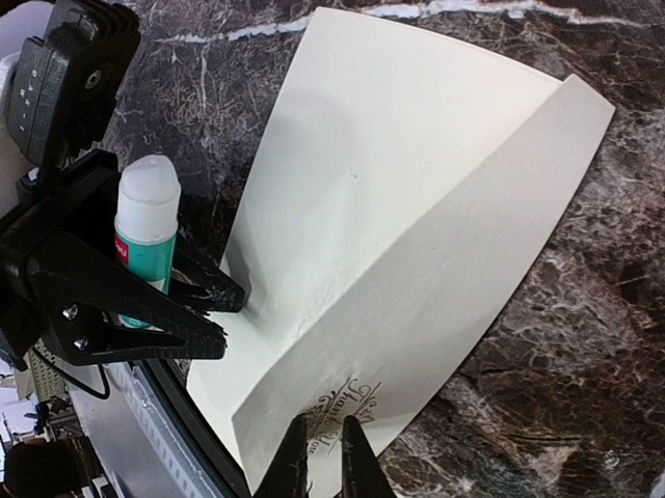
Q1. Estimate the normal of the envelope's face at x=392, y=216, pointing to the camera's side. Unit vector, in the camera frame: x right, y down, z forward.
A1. x=-0.61, y=0.04, z=-0.79

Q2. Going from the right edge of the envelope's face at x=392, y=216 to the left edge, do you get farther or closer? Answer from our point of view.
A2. Farther

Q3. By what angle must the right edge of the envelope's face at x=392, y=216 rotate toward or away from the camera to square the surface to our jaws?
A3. Turn it 39 deg away from the camera

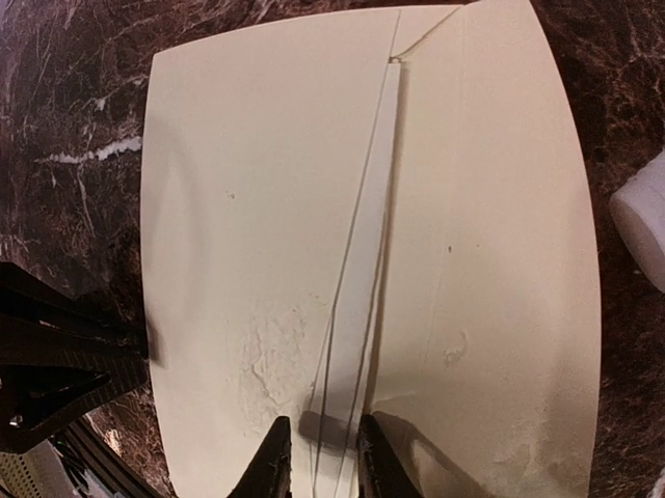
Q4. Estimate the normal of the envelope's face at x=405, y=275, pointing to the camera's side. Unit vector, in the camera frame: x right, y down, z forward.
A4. x=-0.42, y=0.13, z=-0.90

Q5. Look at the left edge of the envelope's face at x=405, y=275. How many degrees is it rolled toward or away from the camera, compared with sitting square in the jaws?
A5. 26 deg away from the camera

